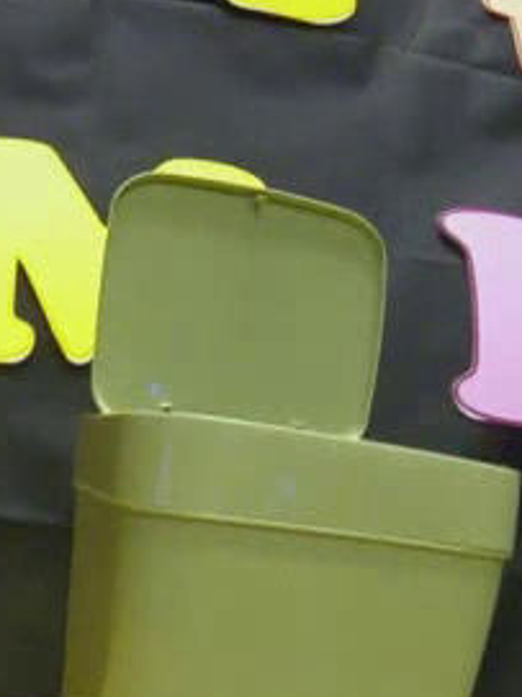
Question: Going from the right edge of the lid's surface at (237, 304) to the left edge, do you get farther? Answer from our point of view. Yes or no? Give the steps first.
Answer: Normal (right, down, forward): (0.33, -0.07, -0.94)
Result: no

